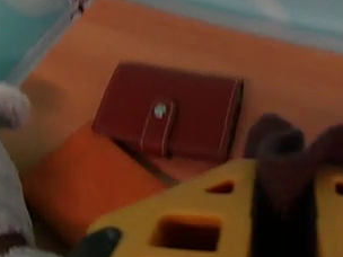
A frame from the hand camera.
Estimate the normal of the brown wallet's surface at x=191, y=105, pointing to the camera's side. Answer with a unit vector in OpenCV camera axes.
x=-0.20, y=-0.52, z=-0.83

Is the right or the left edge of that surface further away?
the left edge

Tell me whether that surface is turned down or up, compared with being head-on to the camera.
up

